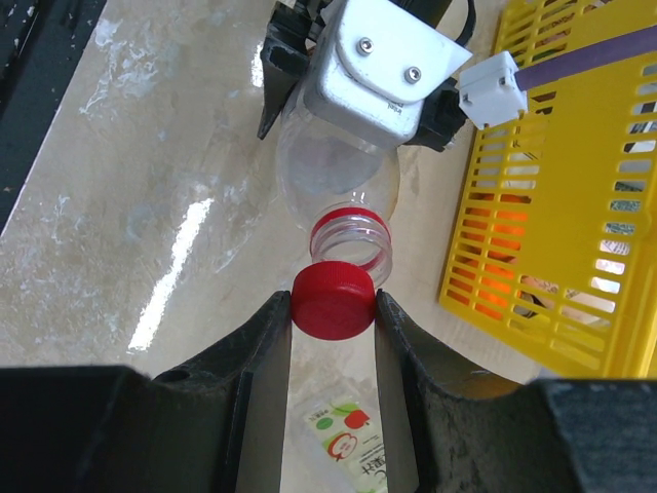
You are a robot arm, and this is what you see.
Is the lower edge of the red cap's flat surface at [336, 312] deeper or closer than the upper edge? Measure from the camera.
Deeper.
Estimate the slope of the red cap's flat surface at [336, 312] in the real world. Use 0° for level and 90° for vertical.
39 deg.
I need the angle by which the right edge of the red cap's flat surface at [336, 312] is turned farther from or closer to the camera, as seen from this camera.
3 deg farther from the camera.
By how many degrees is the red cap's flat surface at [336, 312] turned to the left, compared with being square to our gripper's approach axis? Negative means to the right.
-2
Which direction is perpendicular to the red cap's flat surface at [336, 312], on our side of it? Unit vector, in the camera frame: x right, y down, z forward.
x=0.02, y=0.63, z=-0.77
